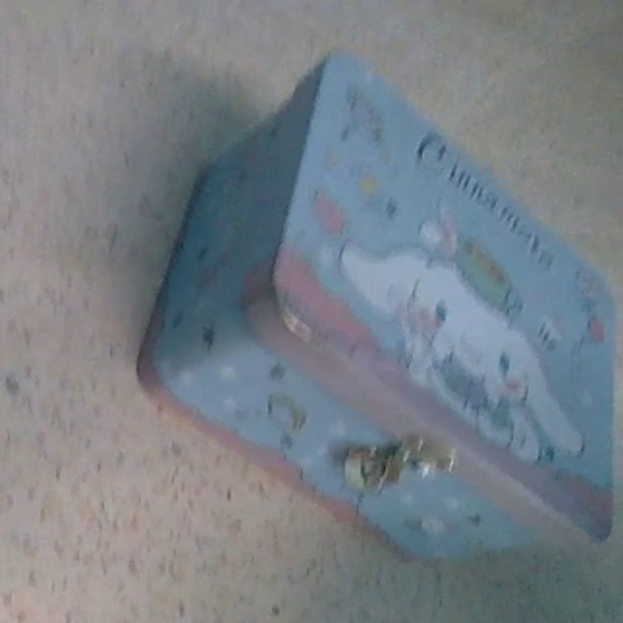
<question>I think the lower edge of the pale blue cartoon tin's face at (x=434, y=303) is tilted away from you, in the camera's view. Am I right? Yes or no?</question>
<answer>no</answer>
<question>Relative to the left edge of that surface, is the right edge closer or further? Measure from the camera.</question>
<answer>further</answer>
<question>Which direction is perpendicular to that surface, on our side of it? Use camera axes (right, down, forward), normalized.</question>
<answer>[0.71, -0.38, -0.59]</answer>
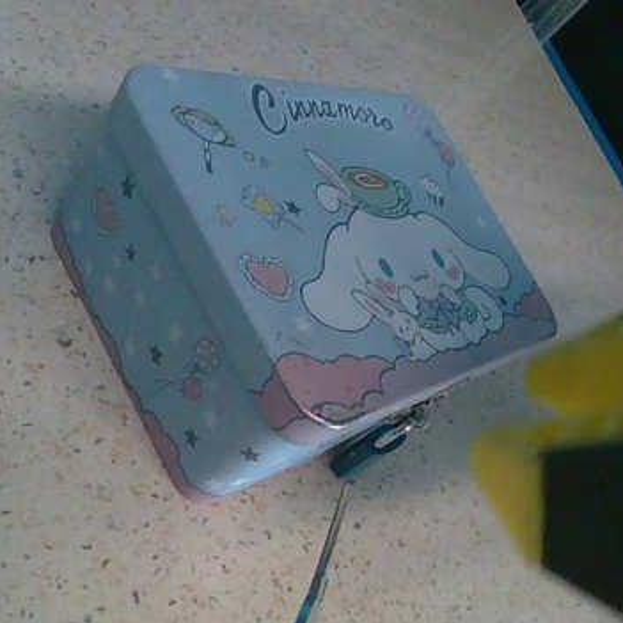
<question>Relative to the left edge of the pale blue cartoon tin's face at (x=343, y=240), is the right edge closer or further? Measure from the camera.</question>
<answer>further</answer>
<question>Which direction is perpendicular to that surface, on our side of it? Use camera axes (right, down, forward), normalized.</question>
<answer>[0.59, -0.51, -0.63]</answer>
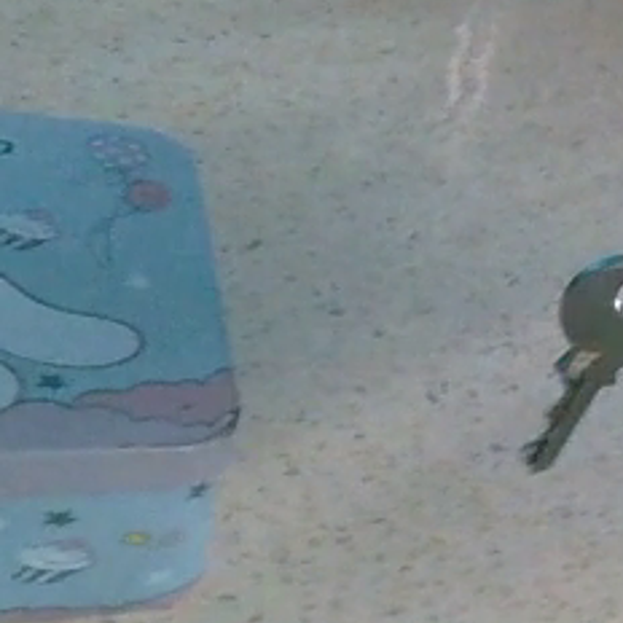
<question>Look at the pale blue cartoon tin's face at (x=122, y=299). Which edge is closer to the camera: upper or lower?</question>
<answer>the lower edge</answer>
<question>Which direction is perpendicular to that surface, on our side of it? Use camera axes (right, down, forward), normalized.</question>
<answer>[0.18, -0.72, -0.67]</answer>
